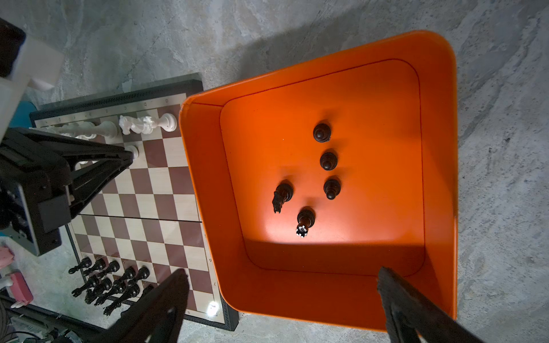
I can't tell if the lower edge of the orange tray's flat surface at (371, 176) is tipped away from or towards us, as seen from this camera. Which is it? Away
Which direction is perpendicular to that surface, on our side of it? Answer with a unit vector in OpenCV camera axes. [-0.32, 0.23, -0.92]
